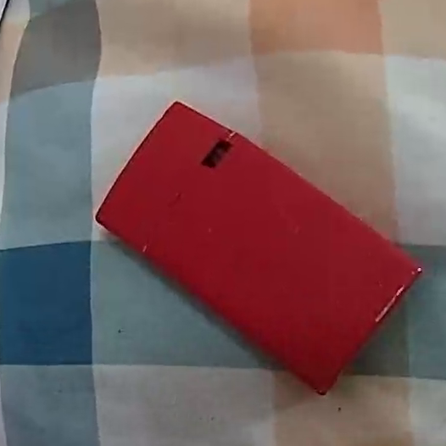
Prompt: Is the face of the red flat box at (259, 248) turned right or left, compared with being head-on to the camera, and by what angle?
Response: 13° left

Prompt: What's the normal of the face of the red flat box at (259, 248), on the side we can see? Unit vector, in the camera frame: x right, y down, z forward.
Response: x=-0.29, y=-0.19, z=-0.94

